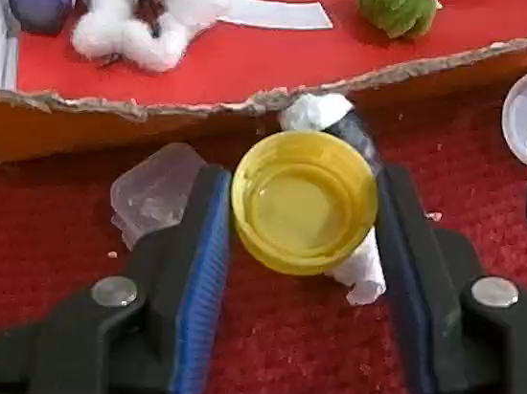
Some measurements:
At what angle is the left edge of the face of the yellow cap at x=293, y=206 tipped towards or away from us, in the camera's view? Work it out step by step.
Normal (right, down, forward): (0.15, -0.20, -0.97)
Result: towards by 11°

